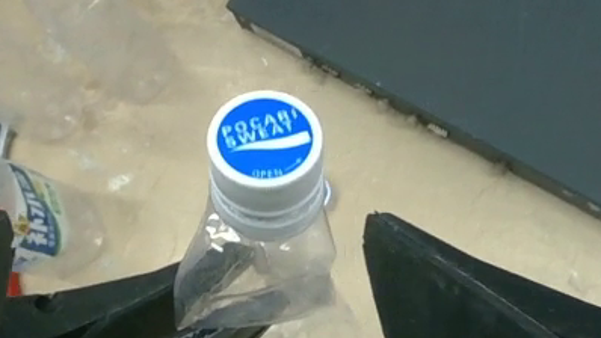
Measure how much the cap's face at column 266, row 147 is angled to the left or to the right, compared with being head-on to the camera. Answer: 4° left
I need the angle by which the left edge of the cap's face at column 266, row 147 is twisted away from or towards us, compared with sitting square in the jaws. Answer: 9° away
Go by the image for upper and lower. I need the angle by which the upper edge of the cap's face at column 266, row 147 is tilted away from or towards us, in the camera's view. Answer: 30° away
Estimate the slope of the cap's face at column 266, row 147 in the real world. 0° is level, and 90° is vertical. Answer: 17°
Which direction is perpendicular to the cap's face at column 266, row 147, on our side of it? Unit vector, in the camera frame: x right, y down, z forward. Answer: (-0.02, -0.47, -0.88)
